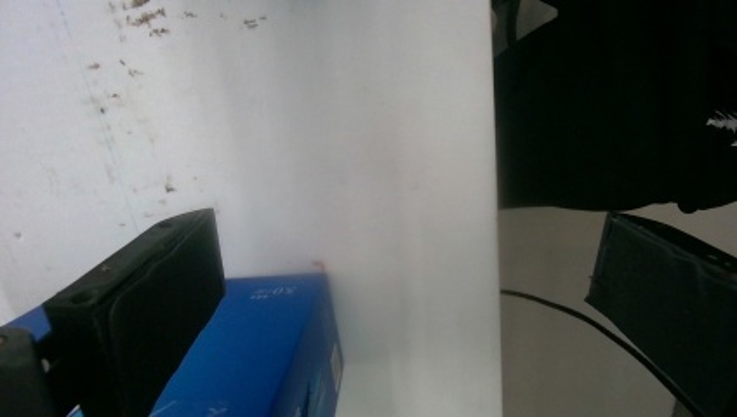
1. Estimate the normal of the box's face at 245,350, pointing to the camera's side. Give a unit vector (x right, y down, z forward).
x=-0.10, y=-0.94, z=-0.33
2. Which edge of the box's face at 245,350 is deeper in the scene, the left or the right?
left
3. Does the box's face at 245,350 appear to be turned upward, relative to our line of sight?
yes
